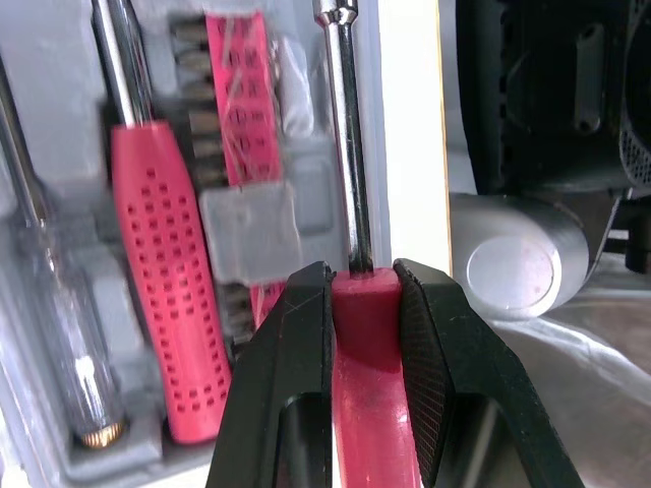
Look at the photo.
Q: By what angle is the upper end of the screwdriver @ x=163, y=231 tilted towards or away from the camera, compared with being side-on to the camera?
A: 11° towards
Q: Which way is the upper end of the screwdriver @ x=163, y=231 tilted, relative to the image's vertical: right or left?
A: Left
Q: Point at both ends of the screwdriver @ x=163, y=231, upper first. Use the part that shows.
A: x=112, y=0 and x=211, y=438
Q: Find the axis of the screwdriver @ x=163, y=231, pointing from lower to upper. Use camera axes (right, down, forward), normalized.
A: x=-0.12, y=-0.96, z=-0.24
